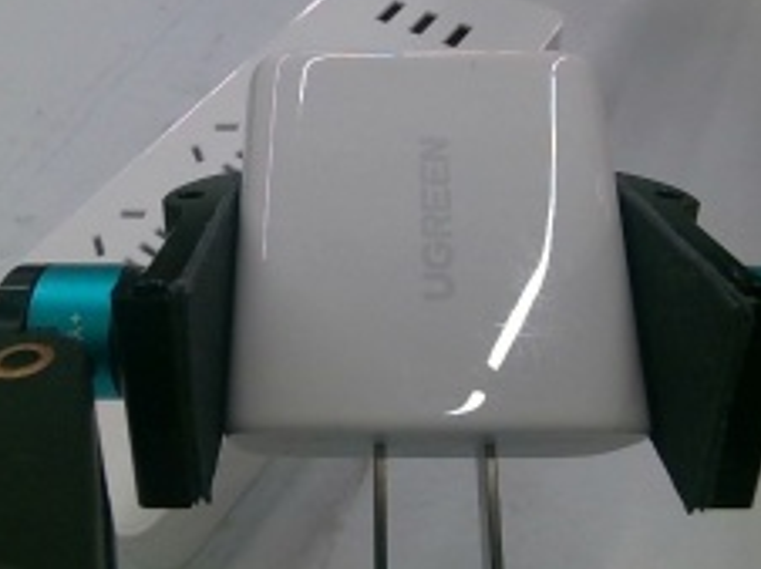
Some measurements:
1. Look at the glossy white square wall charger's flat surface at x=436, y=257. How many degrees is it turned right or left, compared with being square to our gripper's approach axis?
7° left
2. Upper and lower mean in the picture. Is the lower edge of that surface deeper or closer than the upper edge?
closer
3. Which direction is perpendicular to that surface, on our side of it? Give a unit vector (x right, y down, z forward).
(-0.06, -0.28, -0.96)
